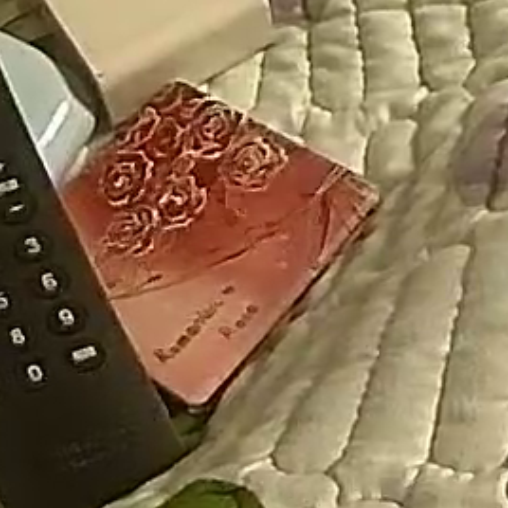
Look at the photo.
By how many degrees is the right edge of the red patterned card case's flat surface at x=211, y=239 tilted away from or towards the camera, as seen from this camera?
12° towards
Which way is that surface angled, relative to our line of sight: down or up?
Up
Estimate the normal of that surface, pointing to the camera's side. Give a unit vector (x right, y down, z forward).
x=-0.16, y=-0.44, z=-0.88
